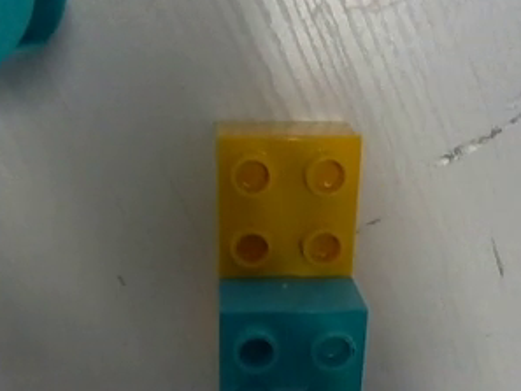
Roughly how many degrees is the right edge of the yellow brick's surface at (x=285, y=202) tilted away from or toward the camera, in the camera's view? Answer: away from the camera by 6 degrees
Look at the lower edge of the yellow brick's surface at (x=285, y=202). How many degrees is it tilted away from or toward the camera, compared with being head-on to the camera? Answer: away from the camera by 14 degrees
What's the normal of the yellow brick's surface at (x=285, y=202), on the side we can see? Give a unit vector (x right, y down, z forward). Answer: (0.07, 0.23, -0.97)
